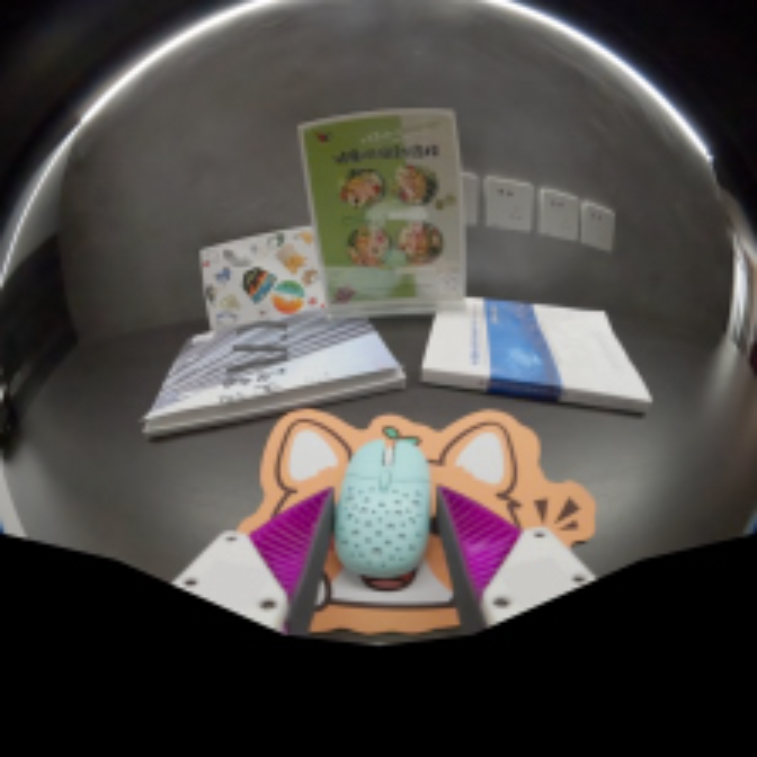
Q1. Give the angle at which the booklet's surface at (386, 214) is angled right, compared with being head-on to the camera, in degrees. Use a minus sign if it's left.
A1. -2

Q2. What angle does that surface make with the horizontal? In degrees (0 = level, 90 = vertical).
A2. 90°

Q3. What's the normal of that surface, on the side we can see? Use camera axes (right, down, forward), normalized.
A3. x=-0.05, y=0.58, z=-0.81

